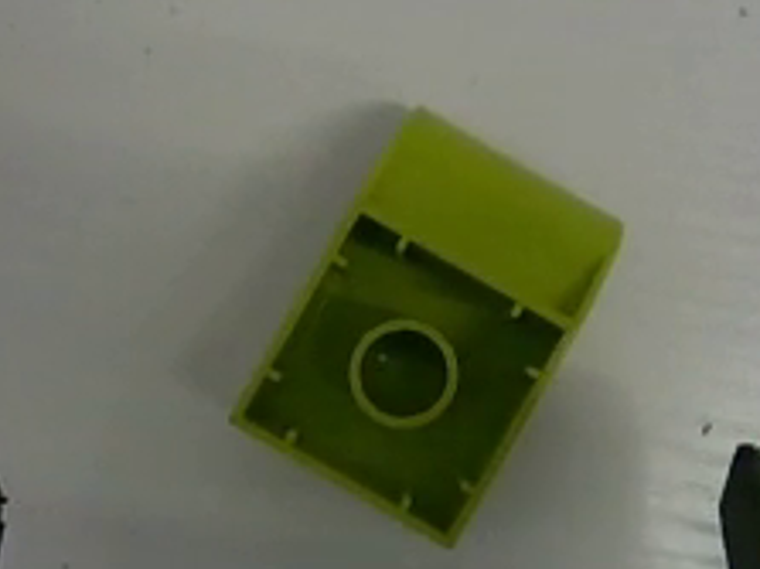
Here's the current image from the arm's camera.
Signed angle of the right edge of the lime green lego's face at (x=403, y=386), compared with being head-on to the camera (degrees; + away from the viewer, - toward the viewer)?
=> -1
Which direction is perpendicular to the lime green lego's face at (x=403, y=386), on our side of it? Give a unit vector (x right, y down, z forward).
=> x=-0.03, y=-0.12, z=-0.99
